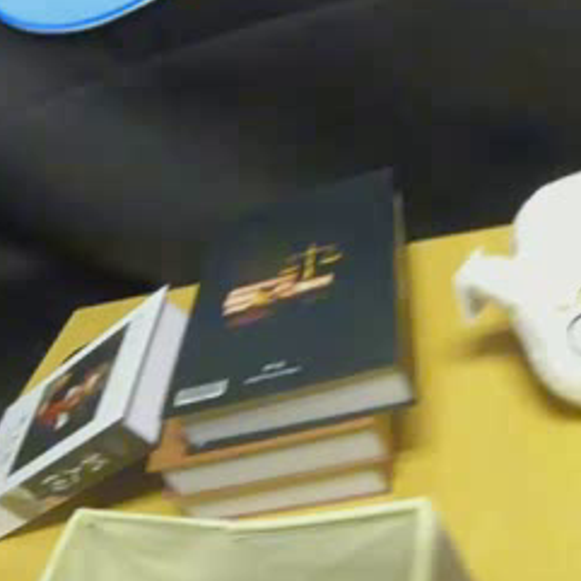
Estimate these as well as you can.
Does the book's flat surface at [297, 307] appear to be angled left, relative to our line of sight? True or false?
True.
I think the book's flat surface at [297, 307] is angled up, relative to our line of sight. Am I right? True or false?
True.
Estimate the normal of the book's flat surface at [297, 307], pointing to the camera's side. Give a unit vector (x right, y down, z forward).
(-0.39, -0.75, -0.53)
